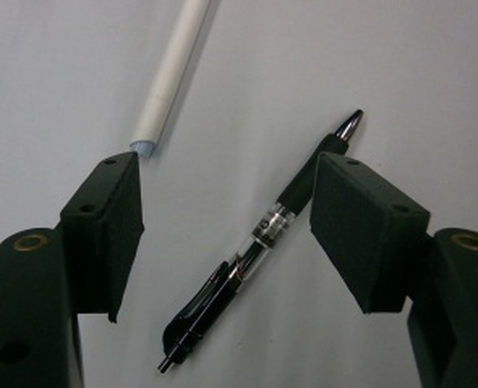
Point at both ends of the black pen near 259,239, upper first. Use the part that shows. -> 360,110 and 157,368
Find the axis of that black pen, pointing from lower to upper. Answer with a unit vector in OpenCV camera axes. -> (0.61, -0.79, -0.04)
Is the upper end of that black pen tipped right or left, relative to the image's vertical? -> Right.
